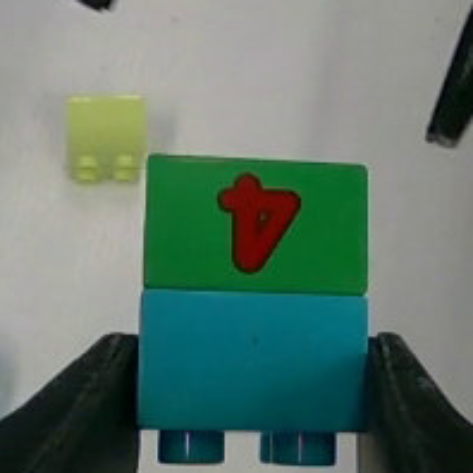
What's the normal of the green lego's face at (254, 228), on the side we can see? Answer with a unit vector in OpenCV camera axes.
x=0.06, y=-0.23, z=-0.97
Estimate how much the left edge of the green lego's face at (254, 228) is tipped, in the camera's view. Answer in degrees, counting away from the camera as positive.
-5
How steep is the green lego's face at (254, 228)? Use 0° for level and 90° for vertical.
6°.
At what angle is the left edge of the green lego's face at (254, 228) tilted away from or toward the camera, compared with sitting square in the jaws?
Toward the camera by 6°.
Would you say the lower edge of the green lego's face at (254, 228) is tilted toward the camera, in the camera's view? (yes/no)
Yes.
